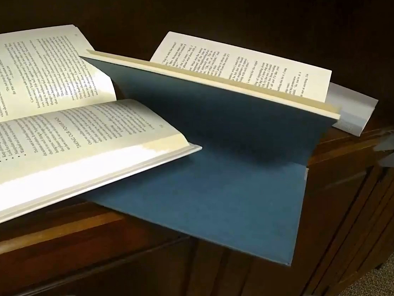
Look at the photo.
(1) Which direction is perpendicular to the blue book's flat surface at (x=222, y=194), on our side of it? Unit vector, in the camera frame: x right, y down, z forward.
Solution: (0.10, -0.78, -0.62)
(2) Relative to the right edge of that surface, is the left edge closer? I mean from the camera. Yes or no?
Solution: Yes.
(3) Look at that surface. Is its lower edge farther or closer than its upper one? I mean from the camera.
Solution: Closer.
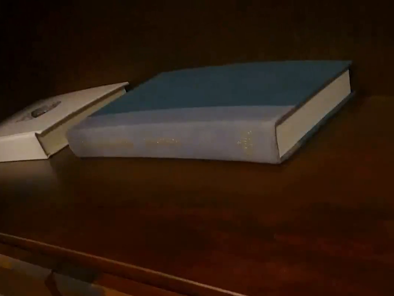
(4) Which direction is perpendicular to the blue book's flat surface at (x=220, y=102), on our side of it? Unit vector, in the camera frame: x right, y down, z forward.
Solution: (-0.27, -0.90, -0.35)
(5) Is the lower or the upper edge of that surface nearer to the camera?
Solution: The lower edge.
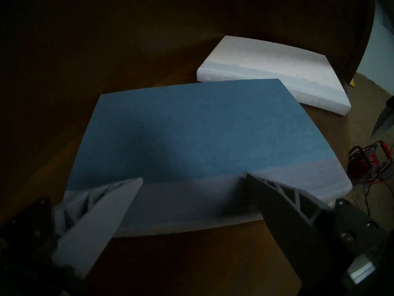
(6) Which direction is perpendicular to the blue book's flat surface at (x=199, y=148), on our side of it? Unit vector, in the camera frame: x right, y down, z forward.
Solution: (-0.03, -0.56, -0.83)
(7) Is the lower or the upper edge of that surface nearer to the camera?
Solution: The lower edge.
